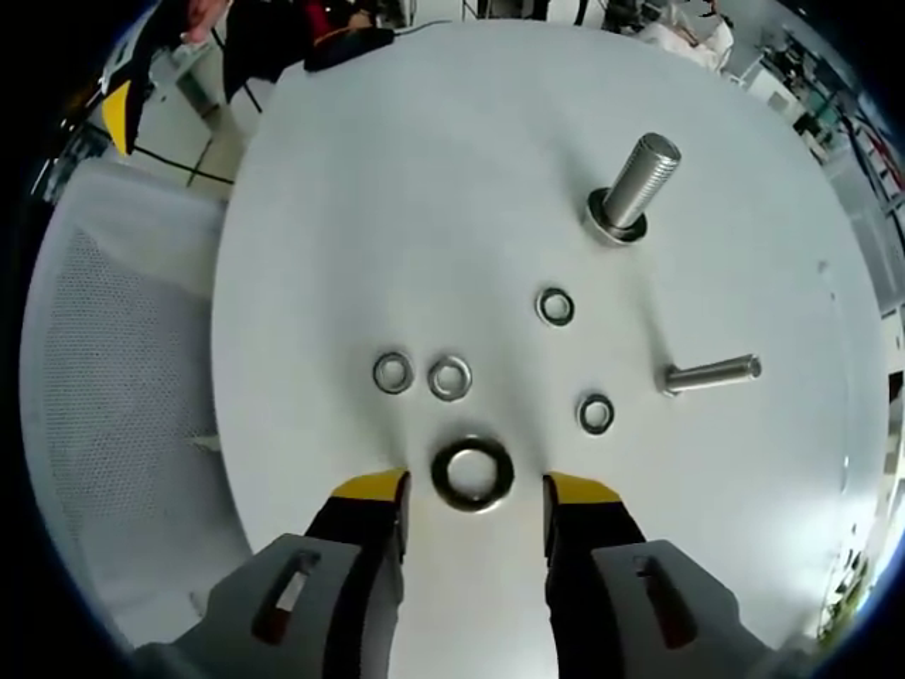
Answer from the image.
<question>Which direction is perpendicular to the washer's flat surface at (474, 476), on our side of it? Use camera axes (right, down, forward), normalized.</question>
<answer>[-0.07, -0.22, -0.97]</answer>
